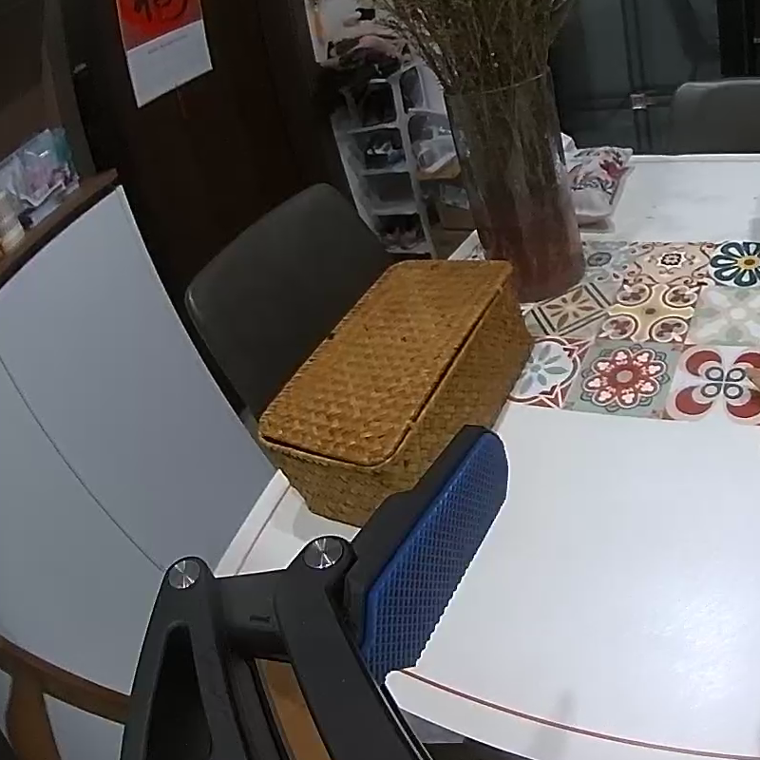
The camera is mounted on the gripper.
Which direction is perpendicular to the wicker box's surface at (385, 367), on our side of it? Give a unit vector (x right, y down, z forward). (-0.40, -0.73, -0.55)
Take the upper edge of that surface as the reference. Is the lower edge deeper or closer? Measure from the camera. closer
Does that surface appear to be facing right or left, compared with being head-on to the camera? left
